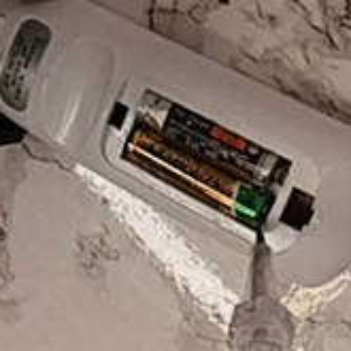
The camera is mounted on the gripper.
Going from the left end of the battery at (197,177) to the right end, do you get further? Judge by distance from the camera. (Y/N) N
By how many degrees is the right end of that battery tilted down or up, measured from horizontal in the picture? down by 28 deg
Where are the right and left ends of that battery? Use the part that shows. (267,215) and (127,139)
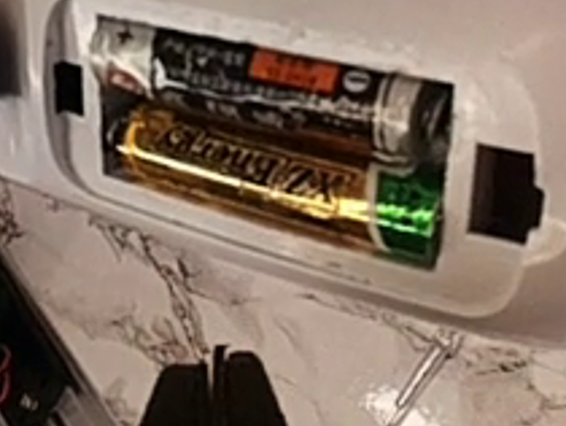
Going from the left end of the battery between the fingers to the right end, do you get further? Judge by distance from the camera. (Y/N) N
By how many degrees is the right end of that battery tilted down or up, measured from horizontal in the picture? down by 16 deg
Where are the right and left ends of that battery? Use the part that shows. (444,227) and (108,134)
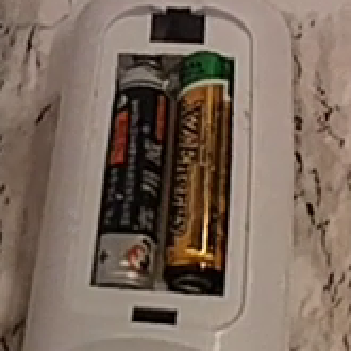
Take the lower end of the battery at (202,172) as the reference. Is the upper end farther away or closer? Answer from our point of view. farther away
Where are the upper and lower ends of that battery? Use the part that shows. (210,52) and (190,292)
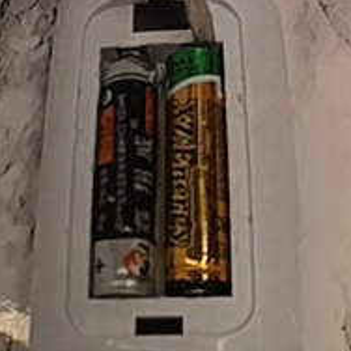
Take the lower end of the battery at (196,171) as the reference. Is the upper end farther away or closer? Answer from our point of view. farther away
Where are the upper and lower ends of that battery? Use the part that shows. (195,47) and (196,295)
